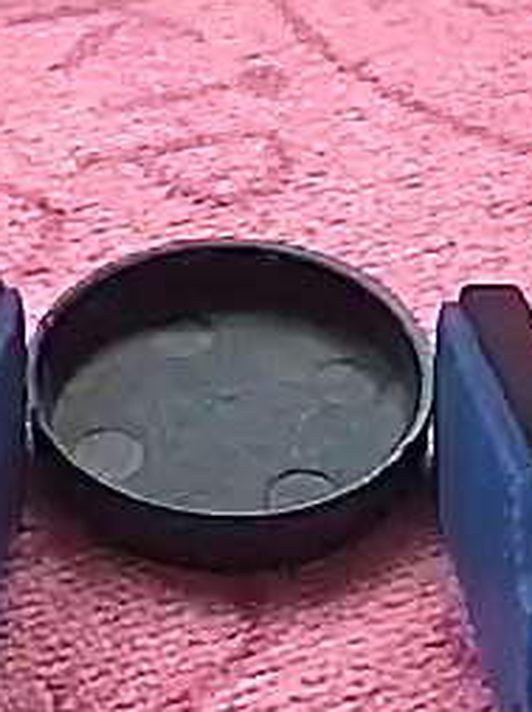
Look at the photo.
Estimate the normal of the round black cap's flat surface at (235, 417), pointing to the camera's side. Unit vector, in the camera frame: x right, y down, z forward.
(0.03, -0.66, -0.75)
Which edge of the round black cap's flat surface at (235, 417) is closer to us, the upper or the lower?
the lower edge
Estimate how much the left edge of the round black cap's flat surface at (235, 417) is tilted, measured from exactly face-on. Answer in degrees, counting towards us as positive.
1
